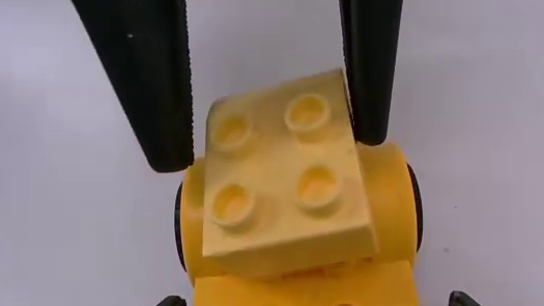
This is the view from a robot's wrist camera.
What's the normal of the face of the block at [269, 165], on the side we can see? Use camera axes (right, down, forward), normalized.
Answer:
x=-0.27, y=-0.43, z=-0.86
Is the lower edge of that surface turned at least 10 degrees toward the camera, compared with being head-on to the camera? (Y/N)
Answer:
Y
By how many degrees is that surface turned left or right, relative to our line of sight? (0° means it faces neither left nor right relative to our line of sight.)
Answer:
17 degrees left
